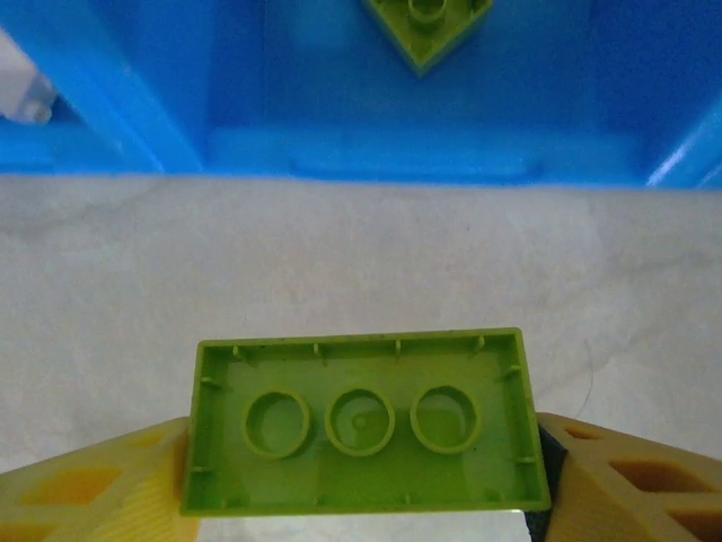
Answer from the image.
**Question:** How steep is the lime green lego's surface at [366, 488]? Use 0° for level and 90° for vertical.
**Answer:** 28 degrees

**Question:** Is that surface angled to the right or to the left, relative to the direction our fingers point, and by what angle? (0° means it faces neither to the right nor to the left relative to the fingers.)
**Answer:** Left by 3 degrees

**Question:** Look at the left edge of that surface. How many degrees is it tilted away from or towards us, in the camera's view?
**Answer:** Away by 2 degrees

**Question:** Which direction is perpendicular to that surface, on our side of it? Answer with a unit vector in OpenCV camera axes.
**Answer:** (-0.04, -0.29, -0.96)

